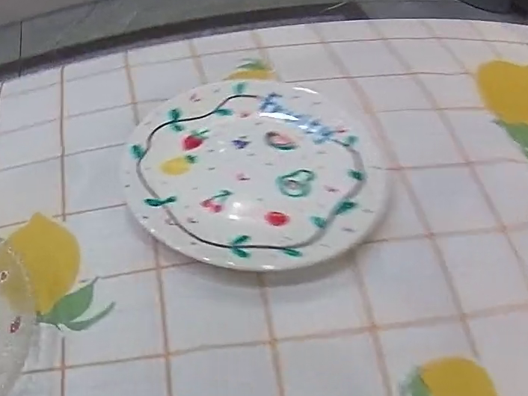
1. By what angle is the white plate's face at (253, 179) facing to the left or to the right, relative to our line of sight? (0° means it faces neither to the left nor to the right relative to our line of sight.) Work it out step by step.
Normal (right, down, forward): x=-0.02, y=-0.68, z=-0.73
Result: Left by 3°
